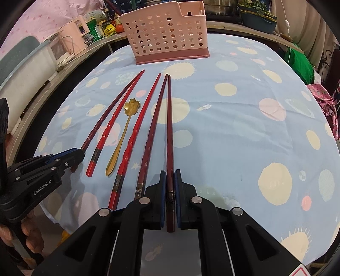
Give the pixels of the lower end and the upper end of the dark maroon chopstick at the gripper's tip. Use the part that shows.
(170, 232) and (169, 75)
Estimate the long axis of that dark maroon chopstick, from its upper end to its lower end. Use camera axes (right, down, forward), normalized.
x=0.01, y=0.83, z=-0.56
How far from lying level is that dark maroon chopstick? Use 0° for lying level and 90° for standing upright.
1 degree.
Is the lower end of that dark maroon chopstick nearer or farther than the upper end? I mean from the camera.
Nearer.
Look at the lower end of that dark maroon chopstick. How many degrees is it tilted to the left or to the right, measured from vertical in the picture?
1 degree to the right.
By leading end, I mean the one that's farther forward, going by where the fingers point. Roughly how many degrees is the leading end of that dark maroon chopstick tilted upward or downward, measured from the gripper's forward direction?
43 degrees upward.
